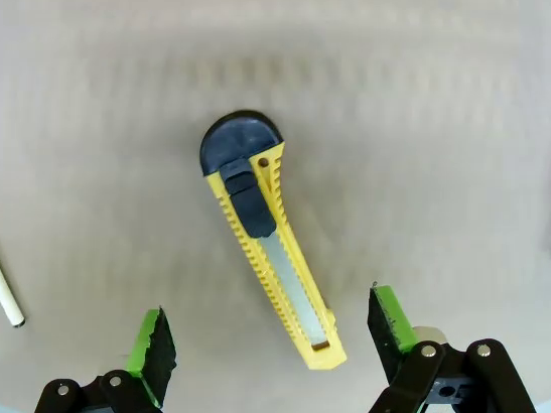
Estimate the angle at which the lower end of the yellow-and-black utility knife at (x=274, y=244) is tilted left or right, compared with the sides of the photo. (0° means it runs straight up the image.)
23° right.

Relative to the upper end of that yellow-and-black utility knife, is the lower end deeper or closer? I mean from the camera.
Deeper.

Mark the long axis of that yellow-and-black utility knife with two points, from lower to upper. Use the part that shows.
(x=327, y=370) and (x=220, y=118)

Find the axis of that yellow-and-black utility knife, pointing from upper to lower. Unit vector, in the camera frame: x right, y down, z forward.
x=0.35, y=0.86, z=0.37

